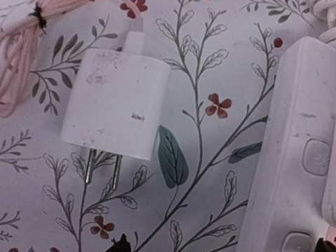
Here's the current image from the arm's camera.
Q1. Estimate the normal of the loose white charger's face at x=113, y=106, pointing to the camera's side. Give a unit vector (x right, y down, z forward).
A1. x=0.00, y=-0.15, z=-0.99

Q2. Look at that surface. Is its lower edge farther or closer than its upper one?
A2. closer

